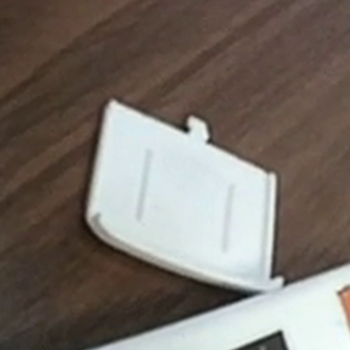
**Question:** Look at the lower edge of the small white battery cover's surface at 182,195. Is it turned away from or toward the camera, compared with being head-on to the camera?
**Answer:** toward

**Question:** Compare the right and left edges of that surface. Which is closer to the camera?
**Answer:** the left edge

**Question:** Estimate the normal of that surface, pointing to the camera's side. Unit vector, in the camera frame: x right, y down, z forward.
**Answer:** [0.57, -0.35, -0.74]

